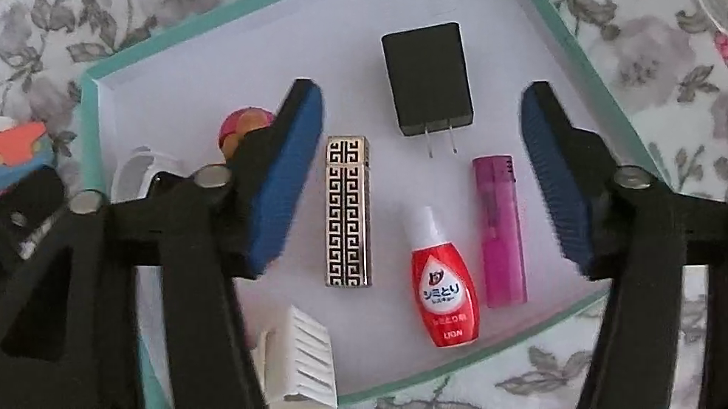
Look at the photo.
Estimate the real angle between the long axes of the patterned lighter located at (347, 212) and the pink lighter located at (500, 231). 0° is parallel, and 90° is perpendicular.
1°
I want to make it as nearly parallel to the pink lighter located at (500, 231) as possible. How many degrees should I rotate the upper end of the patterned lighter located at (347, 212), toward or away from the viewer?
0°
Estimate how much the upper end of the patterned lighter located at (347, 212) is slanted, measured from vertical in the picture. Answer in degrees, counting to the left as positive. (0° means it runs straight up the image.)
2
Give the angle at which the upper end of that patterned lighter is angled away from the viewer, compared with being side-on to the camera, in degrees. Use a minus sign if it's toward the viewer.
5
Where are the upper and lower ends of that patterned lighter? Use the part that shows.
(346, 135) and (350, 287)
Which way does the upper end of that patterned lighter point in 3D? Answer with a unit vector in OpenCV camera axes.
(-0.02, -0.99, 0.11)
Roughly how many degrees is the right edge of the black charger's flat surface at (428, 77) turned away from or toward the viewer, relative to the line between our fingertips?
Toward the viewer by 3°
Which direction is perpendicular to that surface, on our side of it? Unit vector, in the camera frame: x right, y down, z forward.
(-0.17, 0.00, -0.99)
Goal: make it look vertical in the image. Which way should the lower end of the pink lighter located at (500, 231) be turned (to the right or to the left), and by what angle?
Turn it to the left by 6°
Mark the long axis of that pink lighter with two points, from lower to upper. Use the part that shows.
(507, 306) and (492, 155)
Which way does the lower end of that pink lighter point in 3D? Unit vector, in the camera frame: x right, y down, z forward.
(0.01, 0.99, -0.11)
